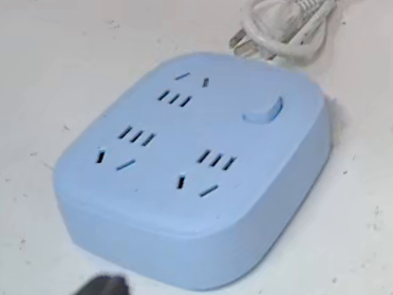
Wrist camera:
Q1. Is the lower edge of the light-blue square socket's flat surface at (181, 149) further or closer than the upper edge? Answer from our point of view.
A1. closer

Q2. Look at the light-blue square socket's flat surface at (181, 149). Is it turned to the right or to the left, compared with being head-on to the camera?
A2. to the left

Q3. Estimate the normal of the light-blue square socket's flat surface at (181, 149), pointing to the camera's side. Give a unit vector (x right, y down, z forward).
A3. [-0.21, -0.74, -0.64]

